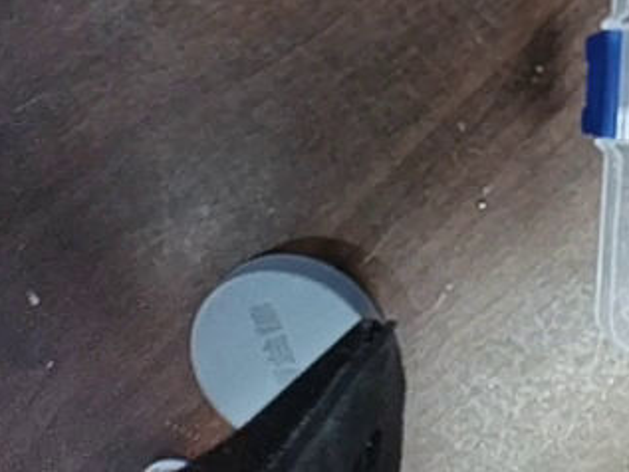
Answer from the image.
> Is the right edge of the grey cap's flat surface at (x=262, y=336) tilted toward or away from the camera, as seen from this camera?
toward
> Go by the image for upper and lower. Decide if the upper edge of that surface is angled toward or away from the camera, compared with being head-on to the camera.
toward
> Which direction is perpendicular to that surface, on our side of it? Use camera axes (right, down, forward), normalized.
(-0.22, 0.22, -0.95)
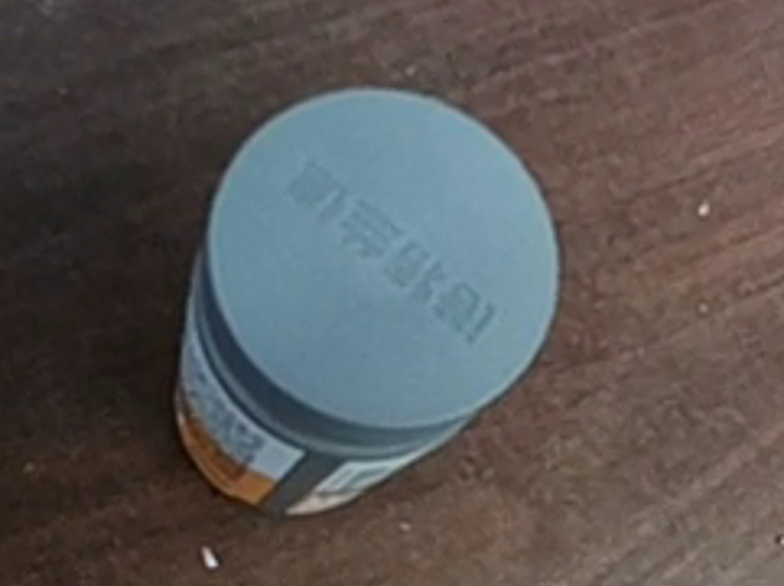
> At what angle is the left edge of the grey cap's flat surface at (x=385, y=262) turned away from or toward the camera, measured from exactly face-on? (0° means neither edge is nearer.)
toward by 13°
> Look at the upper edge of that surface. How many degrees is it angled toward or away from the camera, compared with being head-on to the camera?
away by 18°
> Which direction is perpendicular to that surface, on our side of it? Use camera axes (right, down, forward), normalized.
(0.22, -0.28, -0.94)
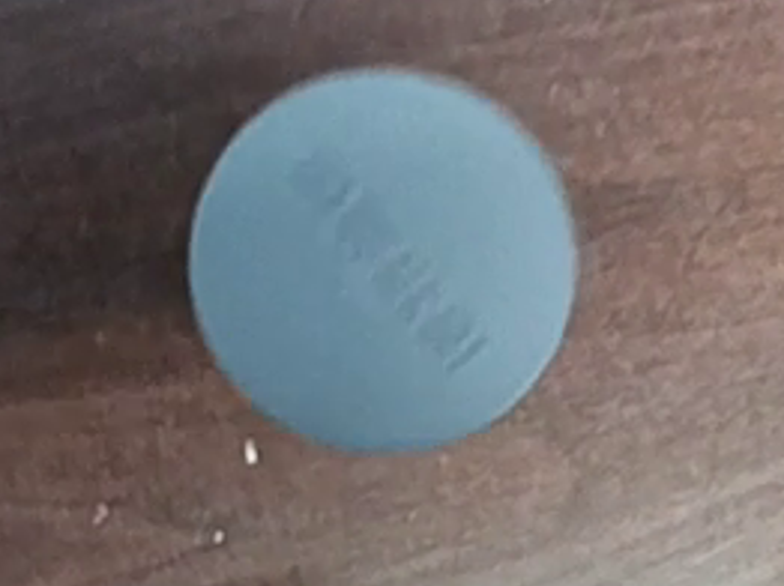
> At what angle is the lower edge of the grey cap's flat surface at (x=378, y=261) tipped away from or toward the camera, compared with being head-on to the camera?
toward by 6°
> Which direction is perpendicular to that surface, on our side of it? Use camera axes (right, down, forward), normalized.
(0.06, -0.07, -1.00)
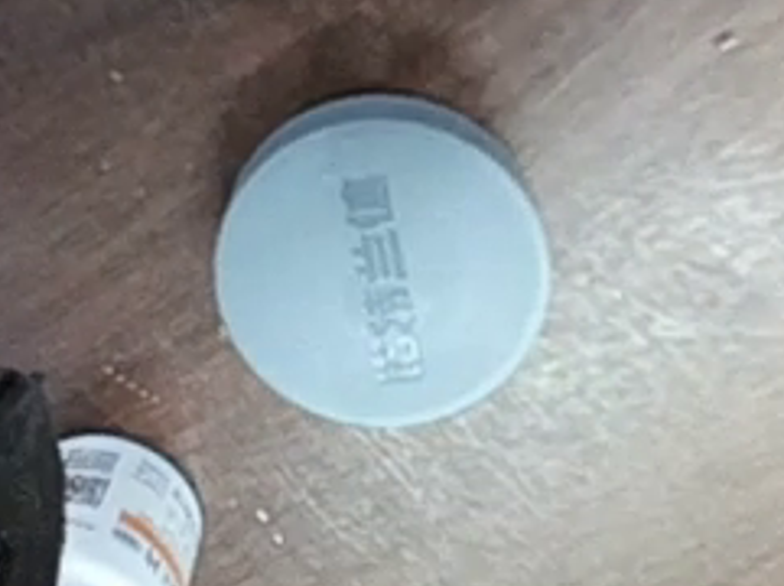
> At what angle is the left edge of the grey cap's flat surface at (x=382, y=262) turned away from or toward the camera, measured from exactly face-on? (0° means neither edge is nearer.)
away by 1°
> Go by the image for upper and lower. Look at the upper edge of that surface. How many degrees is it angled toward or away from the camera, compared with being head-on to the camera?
toward by 20°
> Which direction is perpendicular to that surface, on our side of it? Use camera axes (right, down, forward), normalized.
(0.00, 0.37, -0.93)
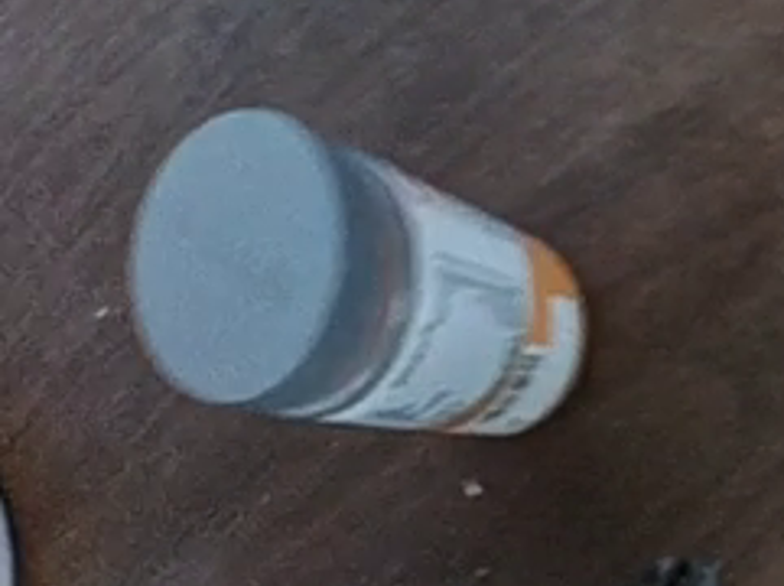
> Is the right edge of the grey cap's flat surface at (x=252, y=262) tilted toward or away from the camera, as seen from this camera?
toward
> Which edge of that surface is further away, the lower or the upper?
upper
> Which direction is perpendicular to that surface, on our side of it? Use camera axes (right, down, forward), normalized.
(-0.54, -0.13, -0.83)
